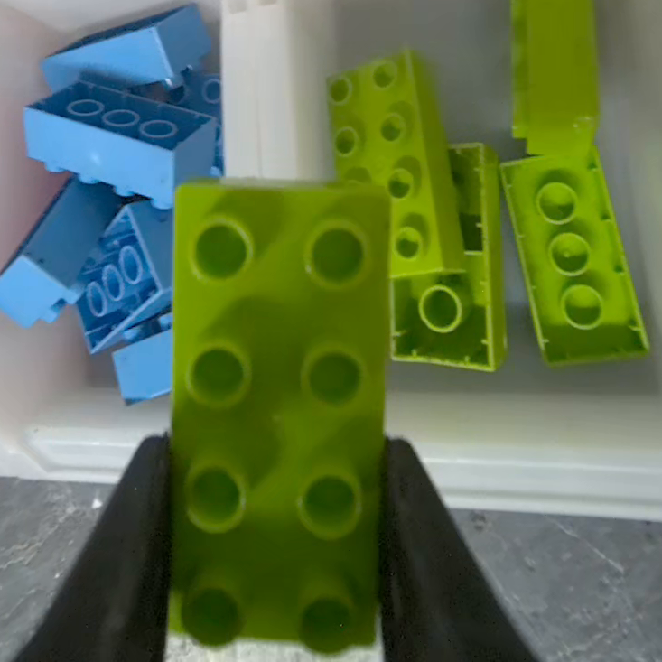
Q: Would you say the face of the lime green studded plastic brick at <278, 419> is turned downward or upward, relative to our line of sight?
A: down
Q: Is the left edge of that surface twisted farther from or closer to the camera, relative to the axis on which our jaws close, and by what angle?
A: farther by 2°
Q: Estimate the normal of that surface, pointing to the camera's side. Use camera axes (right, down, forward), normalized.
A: [0.06, 0.27, -0.96]
